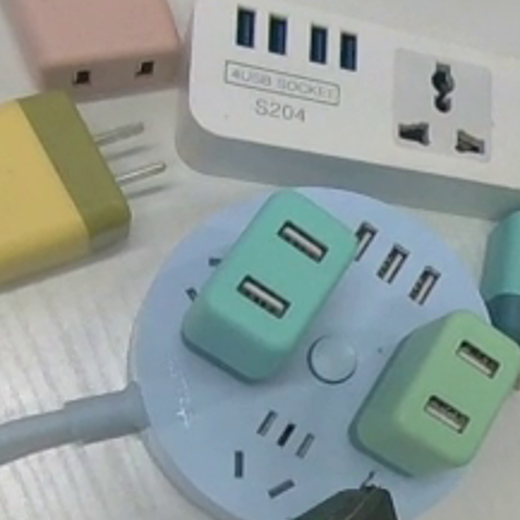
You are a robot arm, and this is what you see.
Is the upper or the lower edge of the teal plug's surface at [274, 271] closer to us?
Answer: The lower edge.
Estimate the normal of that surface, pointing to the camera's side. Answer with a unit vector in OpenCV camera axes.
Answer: (0.14, -0.27, -0.95)
